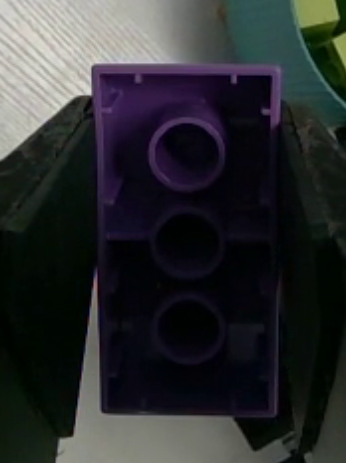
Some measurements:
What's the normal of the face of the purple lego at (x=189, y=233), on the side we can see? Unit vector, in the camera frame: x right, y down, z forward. [-0.09, 0.25, -0.96]
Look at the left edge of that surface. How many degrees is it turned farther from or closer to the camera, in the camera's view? Farther from the camera by 4°.
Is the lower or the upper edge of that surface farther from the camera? The lower edge.
